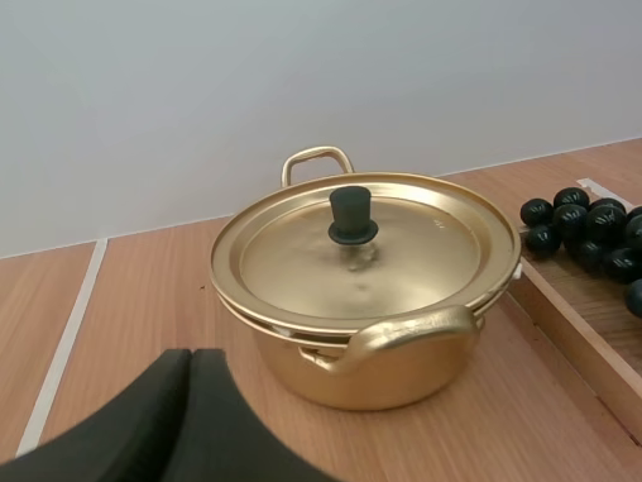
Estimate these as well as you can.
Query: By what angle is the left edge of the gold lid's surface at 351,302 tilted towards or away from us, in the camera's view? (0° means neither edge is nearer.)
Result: 8 degrees away from us
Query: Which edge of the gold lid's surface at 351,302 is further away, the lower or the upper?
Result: the upper edge
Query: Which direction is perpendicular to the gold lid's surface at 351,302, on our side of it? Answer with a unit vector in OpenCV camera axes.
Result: [-0.12, -0.86, -0.50]
